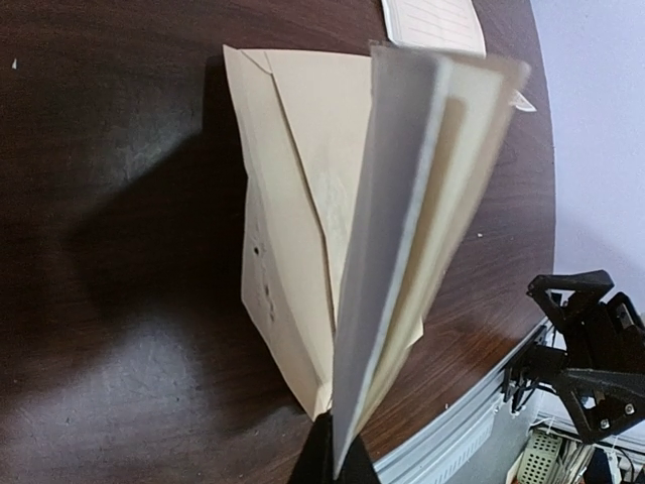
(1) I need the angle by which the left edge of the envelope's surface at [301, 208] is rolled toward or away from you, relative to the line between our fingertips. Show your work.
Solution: Normal (right, down, forward): (0.61, 0.06, -0.79)
Line between the fingertips: (1.00, 0.00, -0.04)
Result: 40 degrees toward
